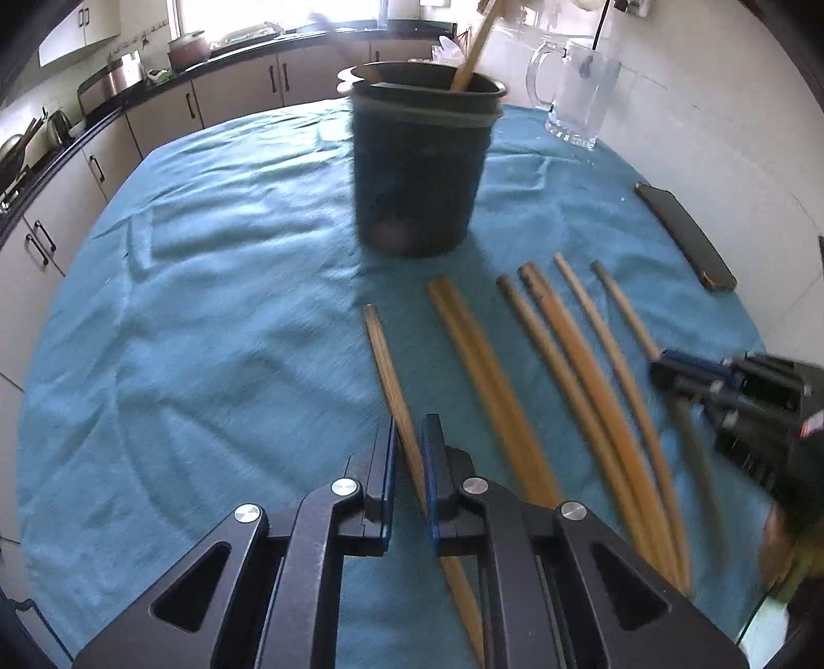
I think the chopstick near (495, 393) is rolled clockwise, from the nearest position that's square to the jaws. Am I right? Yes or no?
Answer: No
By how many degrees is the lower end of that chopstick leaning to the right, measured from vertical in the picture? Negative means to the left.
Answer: 26
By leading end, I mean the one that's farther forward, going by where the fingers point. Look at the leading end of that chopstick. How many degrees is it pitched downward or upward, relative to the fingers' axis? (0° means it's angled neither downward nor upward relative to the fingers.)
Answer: 45° upward
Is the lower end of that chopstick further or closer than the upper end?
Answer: Closer
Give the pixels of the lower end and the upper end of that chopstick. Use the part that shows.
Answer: (549, 509) and (435, 278)
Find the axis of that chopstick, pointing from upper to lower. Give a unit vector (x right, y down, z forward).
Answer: (0.35, 0.80, -0.48)
